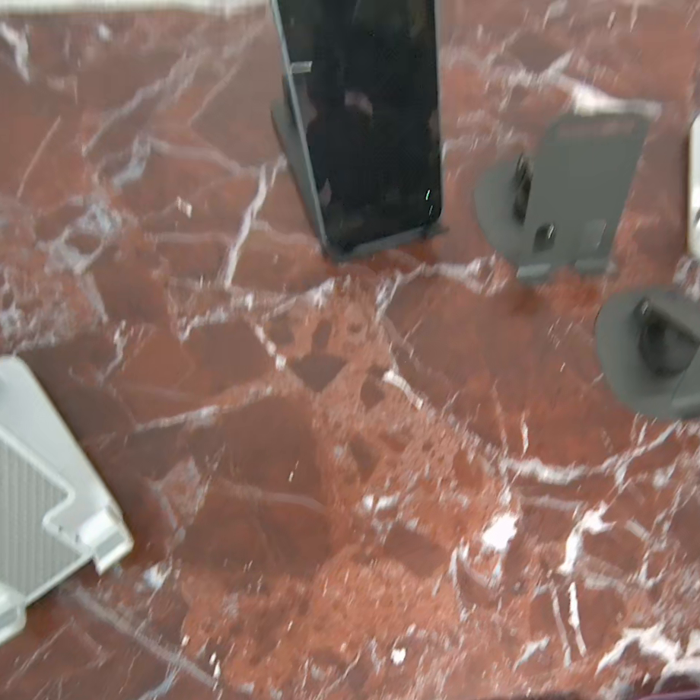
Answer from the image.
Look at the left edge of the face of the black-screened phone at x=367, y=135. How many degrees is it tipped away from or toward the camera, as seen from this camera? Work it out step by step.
Normal (right, down, forward): x=0.29, y=0.58, z=-0.77
Result: 19° toward.
